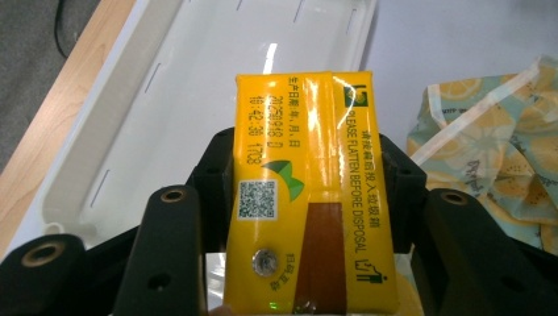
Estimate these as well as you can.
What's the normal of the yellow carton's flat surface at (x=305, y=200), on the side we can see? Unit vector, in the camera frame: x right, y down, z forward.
x=-0.04, y=-0.30, z=-0.95
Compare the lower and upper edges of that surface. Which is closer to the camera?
The lower edge
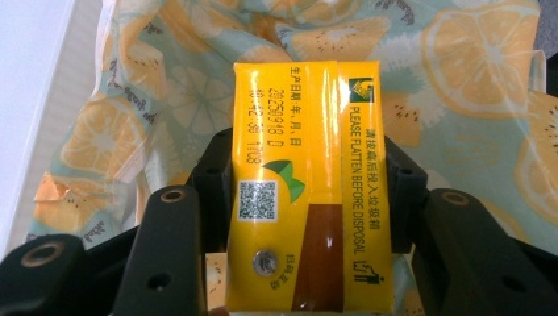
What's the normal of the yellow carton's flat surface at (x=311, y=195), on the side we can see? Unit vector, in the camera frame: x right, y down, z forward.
x=-0.03, y=-0.20, z=-0.98
